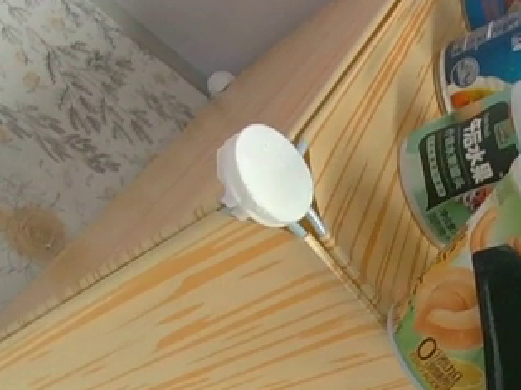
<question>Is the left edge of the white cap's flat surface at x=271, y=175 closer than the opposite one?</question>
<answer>Yes</answer>
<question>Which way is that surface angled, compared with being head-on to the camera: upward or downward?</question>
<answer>Up</answer>
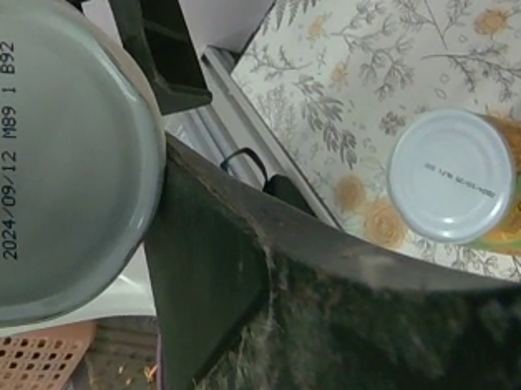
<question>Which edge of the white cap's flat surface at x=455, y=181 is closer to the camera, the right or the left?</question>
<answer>Right</answer>
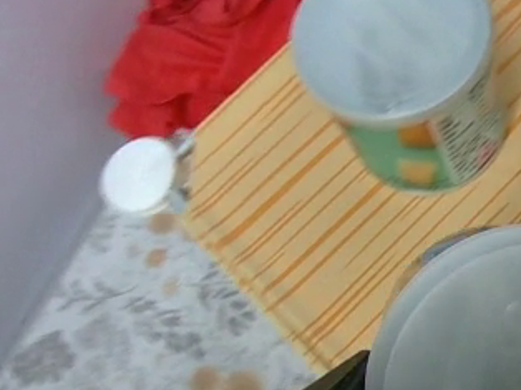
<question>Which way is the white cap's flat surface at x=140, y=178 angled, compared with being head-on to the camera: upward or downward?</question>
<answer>Up</answer>
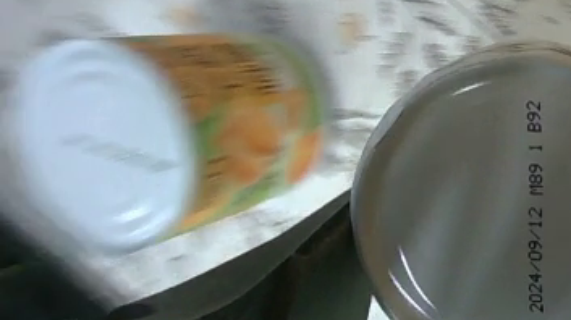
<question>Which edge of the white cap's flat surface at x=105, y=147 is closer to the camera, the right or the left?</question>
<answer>Right</answer>
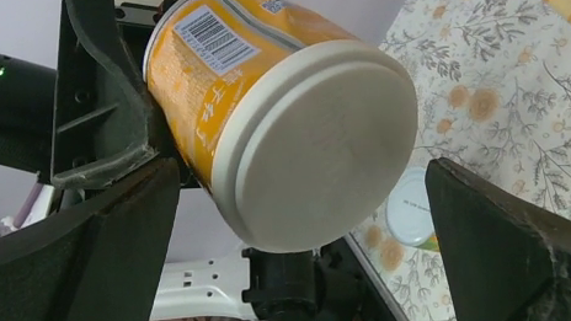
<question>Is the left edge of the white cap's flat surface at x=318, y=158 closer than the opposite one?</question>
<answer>Yes</answer>
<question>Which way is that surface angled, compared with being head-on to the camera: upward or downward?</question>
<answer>Down</answer>
